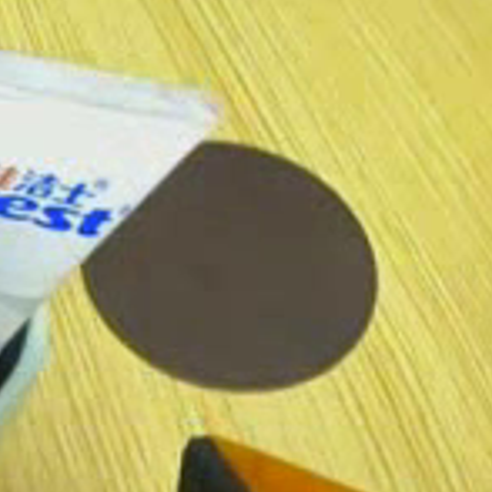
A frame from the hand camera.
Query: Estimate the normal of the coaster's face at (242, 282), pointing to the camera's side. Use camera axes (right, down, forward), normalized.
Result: (0.33, -0.48, -0.81)
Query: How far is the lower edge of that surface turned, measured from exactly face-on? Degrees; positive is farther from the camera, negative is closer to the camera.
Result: -28
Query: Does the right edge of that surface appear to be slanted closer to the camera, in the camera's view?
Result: No.
